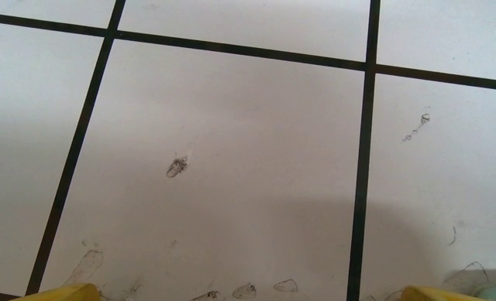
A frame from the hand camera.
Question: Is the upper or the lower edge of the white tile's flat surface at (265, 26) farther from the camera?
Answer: Upper.

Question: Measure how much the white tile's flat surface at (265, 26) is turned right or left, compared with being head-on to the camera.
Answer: 3 deg right.

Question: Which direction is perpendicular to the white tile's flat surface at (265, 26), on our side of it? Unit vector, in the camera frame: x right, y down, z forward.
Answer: (-0.01, -0.34, -0.94)

